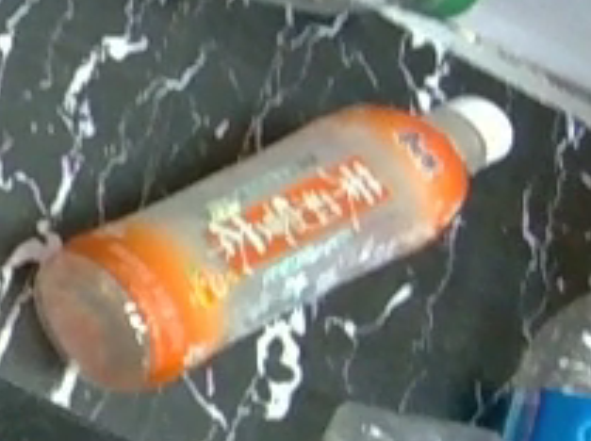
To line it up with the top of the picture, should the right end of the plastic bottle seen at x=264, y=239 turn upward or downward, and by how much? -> Turn it down by 28°.
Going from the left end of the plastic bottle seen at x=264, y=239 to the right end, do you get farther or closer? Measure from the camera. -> Farther.
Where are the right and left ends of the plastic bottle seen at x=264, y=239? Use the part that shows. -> x=502, y=112 and x=58, y=349
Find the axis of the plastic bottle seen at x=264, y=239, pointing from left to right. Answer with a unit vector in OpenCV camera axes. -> (0.65, -0.42, 0.63)
